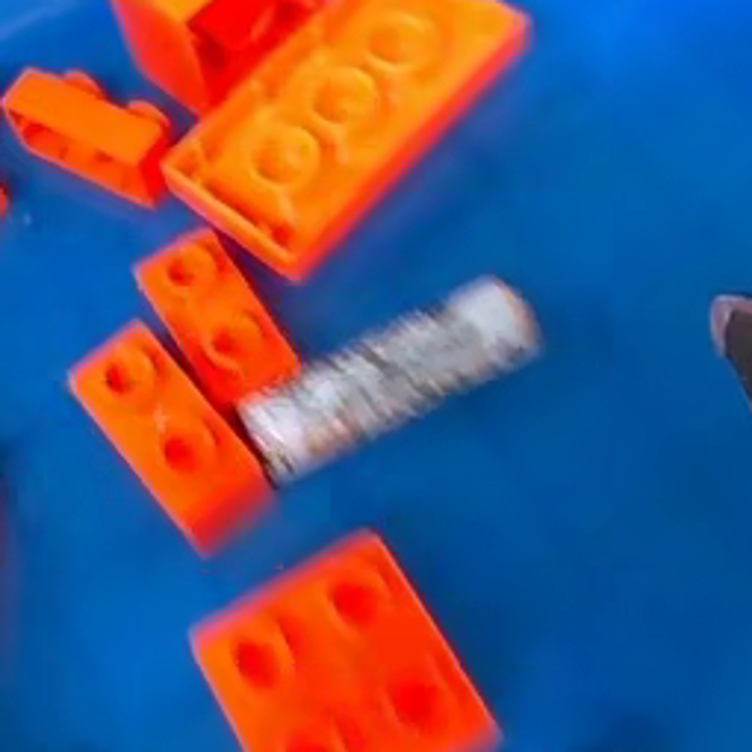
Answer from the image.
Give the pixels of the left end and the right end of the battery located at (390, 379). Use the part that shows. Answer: (253, 446) and (530, 310)
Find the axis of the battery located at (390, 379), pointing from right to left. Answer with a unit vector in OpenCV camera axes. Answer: [-0.88, 0.44, -0.19]
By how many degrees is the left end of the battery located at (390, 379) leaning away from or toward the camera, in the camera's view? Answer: Toward the camera by 11°.
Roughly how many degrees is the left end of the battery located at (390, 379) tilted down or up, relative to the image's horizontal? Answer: Down by 26°.
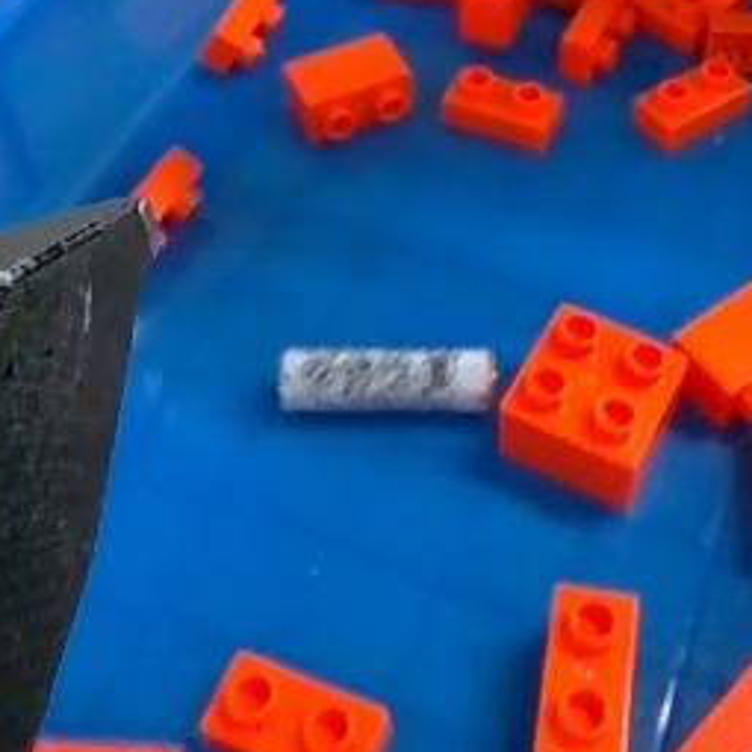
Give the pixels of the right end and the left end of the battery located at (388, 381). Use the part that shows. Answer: (496, 382) and (279, 379)
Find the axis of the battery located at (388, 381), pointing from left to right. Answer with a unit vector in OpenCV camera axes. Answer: [0.99, 0.02, -0.15]
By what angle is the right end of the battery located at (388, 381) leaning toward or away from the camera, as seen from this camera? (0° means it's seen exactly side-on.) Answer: Toward the camera by 8°.
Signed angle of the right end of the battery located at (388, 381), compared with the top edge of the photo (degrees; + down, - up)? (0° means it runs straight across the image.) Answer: 1
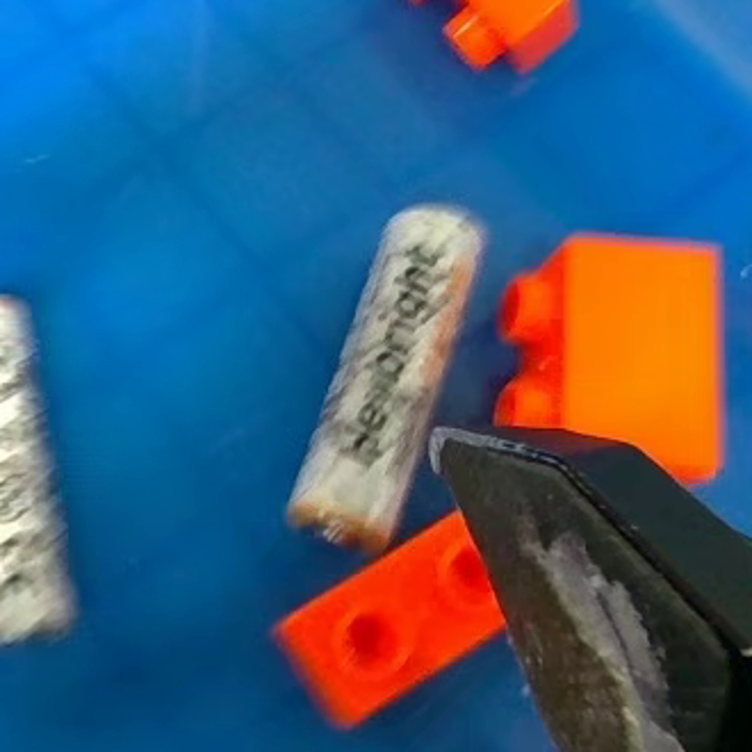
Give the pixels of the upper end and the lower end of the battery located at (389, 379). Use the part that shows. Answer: (441, 204) and (339, 543)
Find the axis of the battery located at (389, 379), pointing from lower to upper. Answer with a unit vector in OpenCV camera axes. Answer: [0.25, -0.88, 0.41]
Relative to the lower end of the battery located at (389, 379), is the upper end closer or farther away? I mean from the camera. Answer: Farther away.
